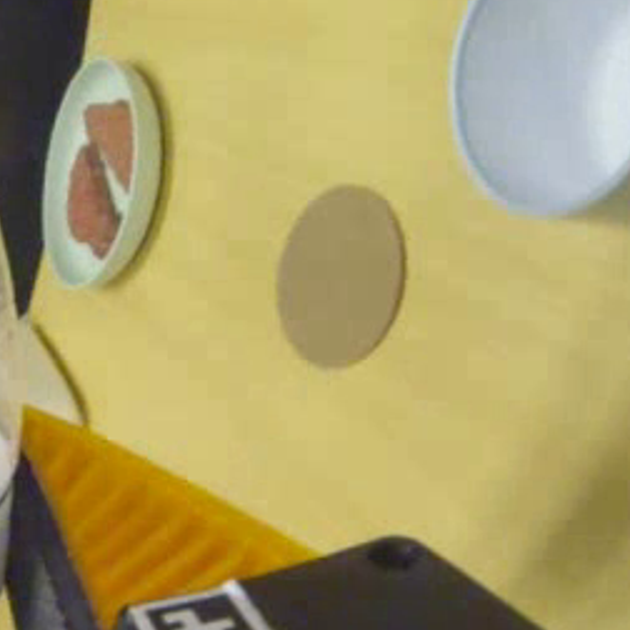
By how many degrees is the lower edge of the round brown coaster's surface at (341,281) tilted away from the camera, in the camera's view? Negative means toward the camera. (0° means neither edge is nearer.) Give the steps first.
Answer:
Normal (right, down, forward): (-0.81, -0.05, -0.59)
Result: -6
